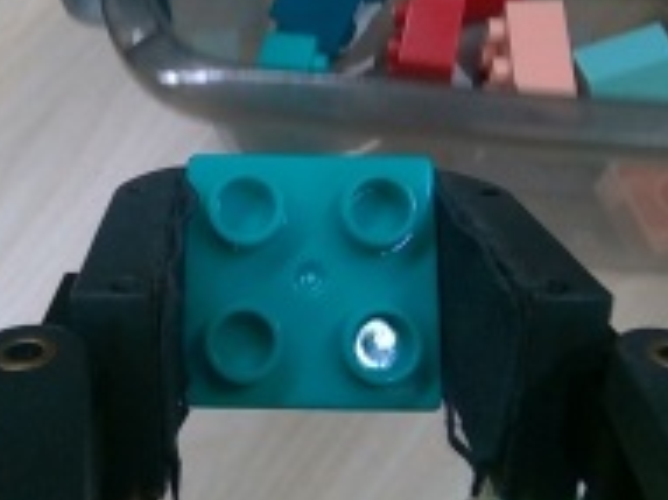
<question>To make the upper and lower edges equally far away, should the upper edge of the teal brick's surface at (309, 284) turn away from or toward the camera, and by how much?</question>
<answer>Turn it 5° toward the camera</answer>
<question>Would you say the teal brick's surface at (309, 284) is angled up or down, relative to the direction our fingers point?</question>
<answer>Up</answer>
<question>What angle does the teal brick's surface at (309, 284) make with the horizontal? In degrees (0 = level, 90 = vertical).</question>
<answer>12°</answer>
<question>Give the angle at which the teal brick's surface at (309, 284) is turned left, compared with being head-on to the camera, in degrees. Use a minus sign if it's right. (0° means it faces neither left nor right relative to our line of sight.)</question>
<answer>-3</answer>
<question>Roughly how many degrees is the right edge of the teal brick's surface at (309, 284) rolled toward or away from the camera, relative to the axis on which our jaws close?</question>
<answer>2° toward the camera</answer>
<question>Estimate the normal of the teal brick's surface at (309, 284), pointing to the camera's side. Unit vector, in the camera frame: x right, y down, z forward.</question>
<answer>[0.09, -0.13, -0.99]</answer>
